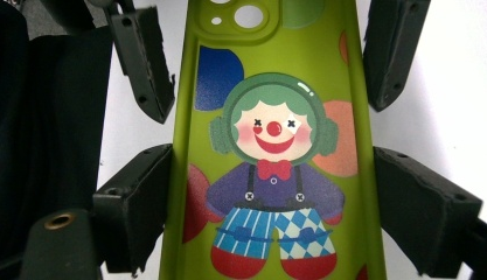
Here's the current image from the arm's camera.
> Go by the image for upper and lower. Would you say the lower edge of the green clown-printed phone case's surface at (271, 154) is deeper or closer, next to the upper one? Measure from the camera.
closer
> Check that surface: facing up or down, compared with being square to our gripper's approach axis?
up
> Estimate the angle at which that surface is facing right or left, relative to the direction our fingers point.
2° left
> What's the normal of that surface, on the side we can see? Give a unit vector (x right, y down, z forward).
[-0.02, -0.23, -0.97]
